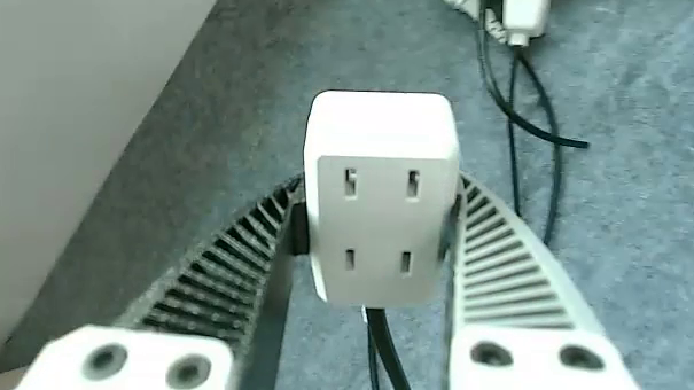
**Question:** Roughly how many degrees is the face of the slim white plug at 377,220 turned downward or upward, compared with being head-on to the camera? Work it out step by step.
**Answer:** Normal (right, down, forward): x=-0.10, y=0.62, z=-0.78
Result: 41 degrees downward

